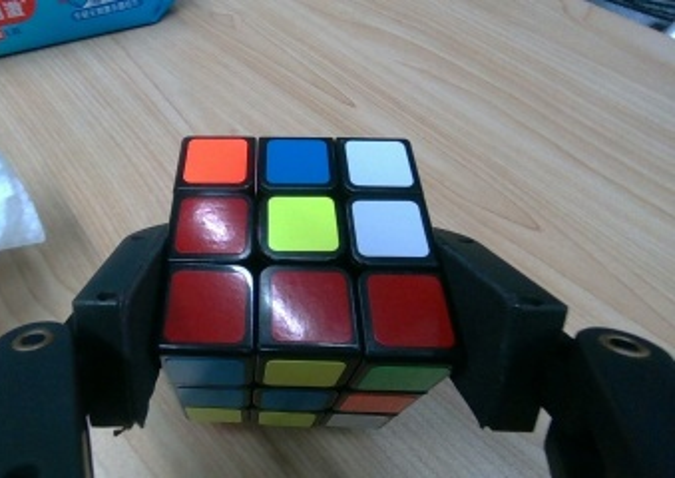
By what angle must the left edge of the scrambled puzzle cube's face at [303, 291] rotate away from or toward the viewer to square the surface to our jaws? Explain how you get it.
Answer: Normal (right, down, forward): (0.18, -0.56, -0.81)
Line between the fingertips: (0.98, 0.01, 0.20)
Result: Turn it 1 degree away from the viewer
